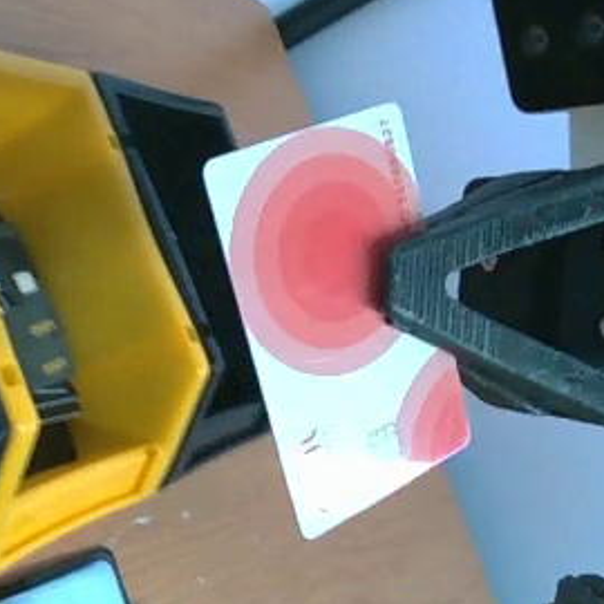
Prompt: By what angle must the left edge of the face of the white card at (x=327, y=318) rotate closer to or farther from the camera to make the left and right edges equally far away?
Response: turn it 38 deg farther from the camera

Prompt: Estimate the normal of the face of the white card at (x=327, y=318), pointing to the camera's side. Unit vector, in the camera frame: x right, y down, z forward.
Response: x=0.58, y=0.07, z=-0.81

